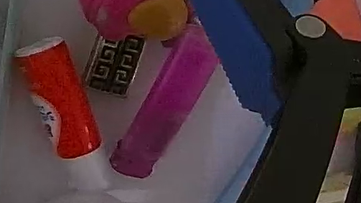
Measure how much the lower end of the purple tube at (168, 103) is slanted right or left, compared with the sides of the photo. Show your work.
Ends: lower (125, 175); upper (206, 27)
Result: left by 29°
